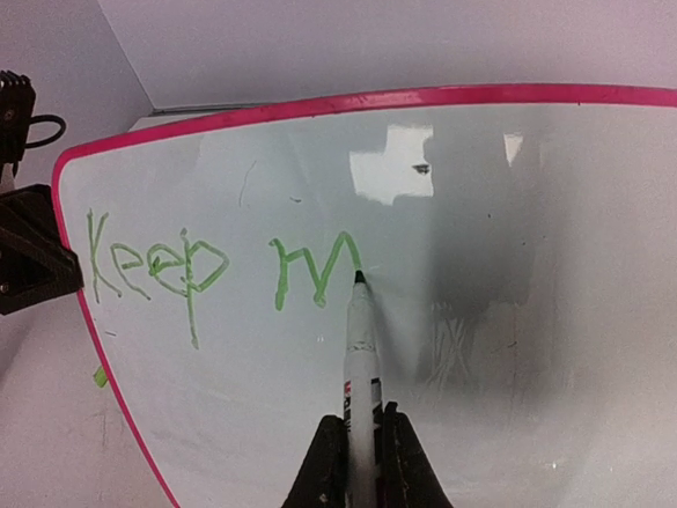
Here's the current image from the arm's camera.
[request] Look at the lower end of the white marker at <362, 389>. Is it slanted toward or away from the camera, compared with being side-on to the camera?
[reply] Toward.
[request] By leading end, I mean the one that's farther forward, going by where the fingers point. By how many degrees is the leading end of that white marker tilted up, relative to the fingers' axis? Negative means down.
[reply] -4
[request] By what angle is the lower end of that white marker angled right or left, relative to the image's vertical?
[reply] Right by 1°.
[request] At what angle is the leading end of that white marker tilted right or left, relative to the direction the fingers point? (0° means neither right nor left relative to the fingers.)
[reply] 0°.
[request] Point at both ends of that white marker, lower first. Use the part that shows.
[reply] <364, 507> and <361, 271>
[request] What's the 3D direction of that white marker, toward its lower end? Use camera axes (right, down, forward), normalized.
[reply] (-0.05, 0.43, -0.90)
